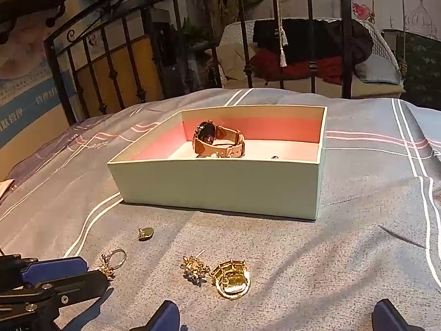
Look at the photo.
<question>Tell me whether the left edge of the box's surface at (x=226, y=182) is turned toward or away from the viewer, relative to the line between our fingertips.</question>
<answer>Away.</answer>
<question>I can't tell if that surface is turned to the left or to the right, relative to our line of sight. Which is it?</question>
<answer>Left.</answer>
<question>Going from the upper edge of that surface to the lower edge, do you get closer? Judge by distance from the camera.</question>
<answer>No.</answer>
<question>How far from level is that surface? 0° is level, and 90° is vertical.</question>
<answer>87 deg.</answer>
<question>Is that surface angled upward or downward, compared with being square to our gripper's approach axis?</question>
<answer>Down.</answer>
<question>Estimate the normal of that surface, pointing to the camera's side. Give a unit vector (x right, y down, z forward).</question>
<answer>(-0.38, 0.46, -0.80)</answer>
